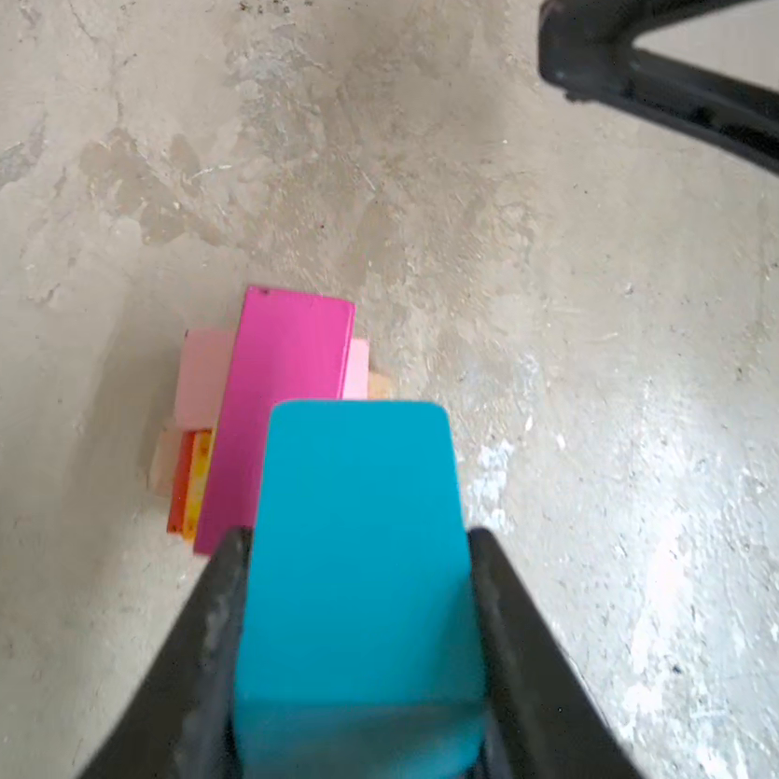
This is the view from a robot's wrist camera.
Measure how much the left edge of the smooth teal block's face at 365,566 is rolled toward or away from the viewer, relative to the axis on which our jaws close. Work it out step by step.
Normal (right, down, forward): (0.06, -0.67, -0.74)
Line between the fingertips: (1.00, -0.01, 0.06)
Result: 1 deg toward the viewer
